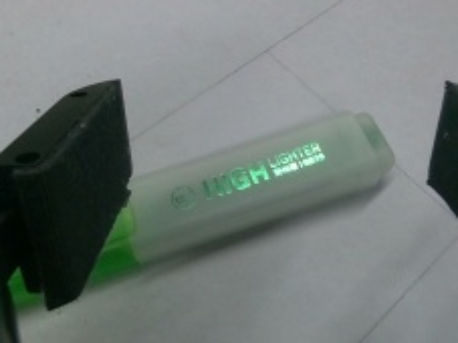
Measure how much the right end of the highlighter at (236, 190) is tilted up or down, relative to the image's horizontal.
up by 21 degrees

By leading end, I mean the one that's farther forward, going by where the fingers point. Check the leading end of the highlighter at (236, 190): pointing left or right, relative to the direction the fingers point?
right

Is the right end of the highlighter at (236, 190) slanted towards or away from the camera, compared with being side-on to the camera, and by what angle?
away from the camera by 8 degrees

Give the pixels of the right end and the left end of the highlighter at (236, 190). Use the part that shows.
(384, 133) and (80, 250)

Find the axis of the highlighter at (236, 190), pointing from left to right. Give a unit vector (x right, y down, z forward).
x=0.93, y=-0.35, z=0.12

